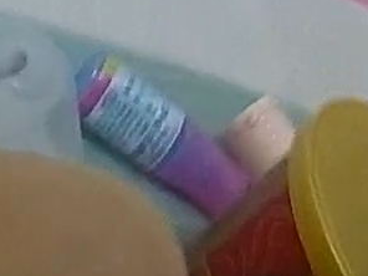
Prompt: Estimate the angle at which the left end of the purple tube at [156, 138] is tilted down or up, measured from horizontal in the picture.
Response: up by 39°

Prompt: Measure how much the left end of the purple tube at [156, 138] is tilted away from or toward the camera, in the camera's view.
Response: toward by 18°

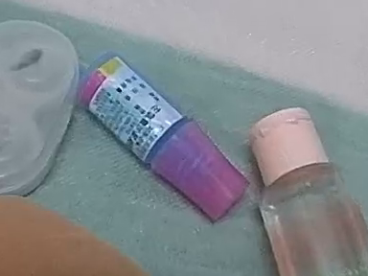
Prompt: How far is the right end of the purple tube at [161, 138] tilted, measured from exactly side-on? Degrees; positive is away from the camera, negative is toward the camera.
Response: -6

